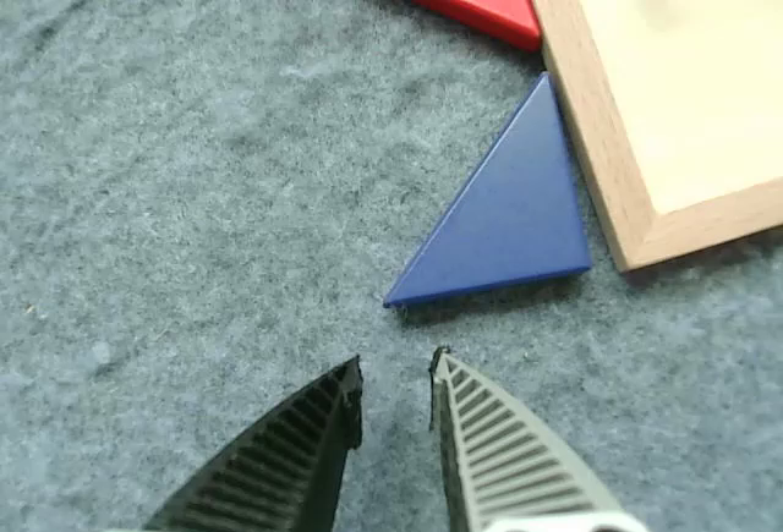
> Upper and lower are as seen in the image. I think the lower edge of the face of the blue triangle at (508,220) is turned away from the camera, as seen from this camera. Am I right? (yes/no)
no
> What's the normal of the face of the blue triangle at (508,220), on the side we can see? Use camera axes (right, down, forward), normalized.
[-0.14, -0.14, -0.98]
